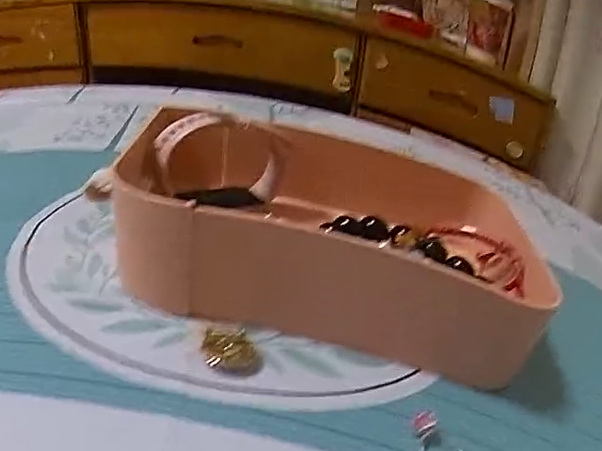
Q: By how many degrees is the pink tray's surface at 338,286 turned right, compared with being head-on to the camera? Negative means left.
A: 0
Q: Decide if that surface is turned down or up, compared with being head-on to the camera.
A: down
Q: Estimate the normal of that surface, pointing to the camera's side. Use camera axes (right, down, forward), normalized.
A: [-0.02, 0.45, -0.89]
